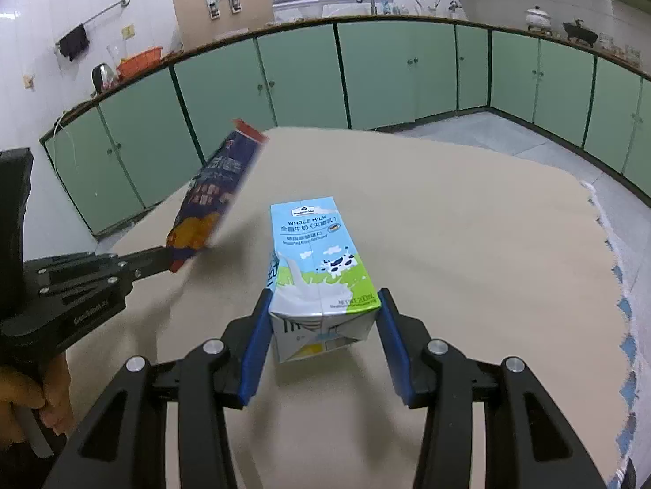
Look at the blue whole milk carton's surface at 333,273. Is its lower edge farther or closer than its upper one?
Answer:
Closer.
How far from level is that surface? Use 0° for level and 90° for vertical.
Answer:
11°.
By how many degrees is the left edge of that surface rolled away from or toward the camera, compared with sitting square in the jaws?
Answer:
Away from the camera by 2°.
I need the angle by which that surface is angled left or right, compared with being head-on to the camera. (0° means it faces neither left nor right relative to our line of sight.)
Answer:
Left by 1°.
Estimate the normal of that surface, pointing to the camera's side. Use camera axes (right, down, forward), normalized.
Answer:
[-0.03, -0.82, -0.57]
